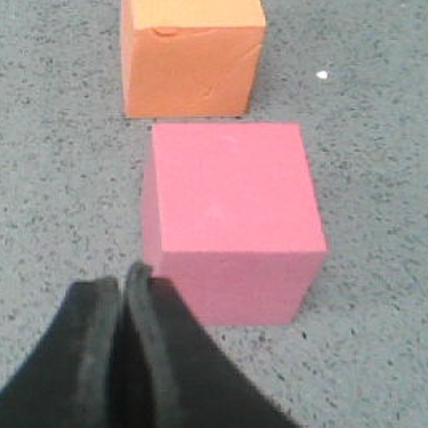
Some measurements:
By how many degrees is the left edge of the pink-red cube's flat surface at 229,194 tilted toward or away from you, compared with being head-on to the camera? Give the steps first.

Normal (right, down, forward): (0.14, -0.55, -0.82)
Result: toward me by 11 degrees

